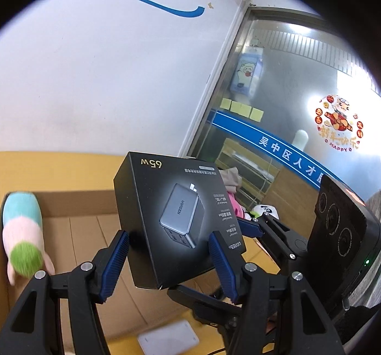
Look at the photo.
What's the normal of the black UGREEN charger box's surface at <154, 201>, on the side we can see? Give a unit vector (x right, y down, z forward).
(0.52, -0.47, -0.71)
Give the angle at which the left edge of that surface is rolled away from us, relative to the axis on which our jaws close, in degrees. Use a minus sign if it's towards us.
-24
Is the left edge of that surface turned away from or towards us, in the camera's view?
towards
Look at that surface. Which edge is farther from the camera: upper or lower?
upper
